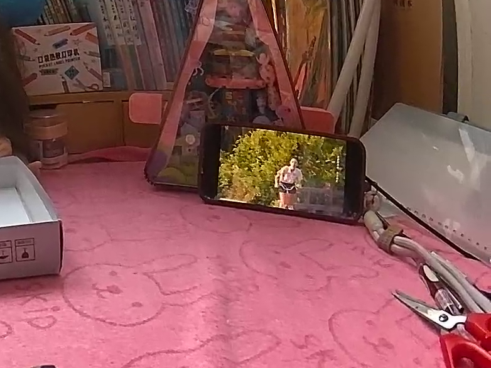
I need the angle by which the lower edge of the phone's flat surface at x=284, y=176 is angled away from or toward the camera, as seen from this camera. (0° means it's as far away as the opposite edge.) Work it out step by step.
Normal (right, down, forward): [-0.03, -0.10, -0.99]
Result: 7 degrees toward
